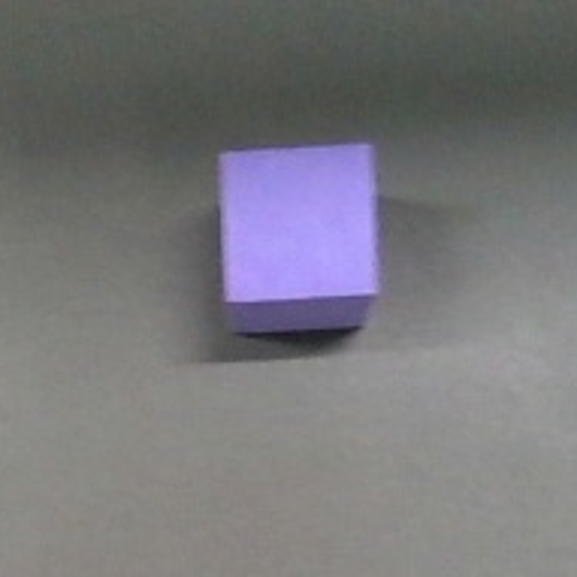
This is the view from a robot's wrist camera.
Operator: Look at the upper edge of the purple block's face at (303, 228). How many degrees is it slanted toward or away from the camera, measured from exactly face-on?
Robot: 17° away from the camera
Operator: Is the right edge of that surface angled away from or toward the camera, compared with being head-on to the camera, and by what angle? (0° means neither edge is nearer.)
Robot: 3° away from the camera
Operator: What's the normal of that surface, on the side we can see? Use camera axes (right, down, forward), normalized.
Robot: (0.03, -0.25, -0.97)
